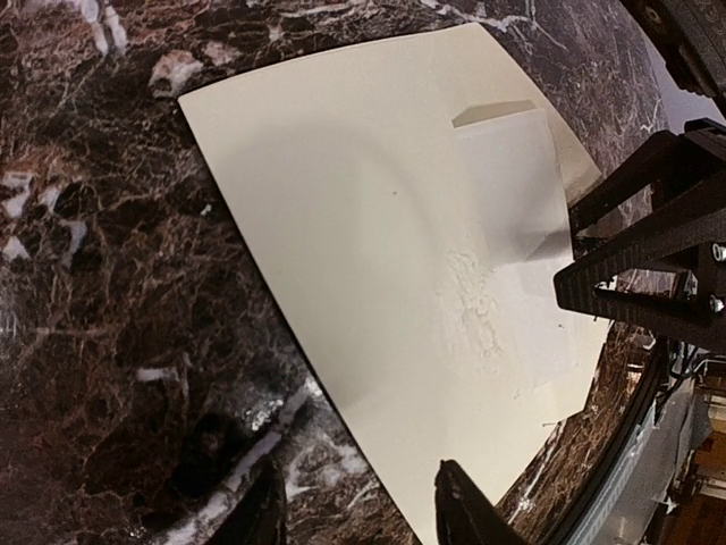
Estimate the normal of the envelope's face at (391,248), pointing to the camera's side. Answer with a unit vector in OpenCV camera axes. x=0.54, y=0.02, z=-0.84
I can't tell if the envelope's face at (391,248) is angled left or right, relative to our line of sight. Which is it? right
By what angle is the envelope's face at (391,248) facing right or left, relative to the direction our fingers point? right by 34 deg
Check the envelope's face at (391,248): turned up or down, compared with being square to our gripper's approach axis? up
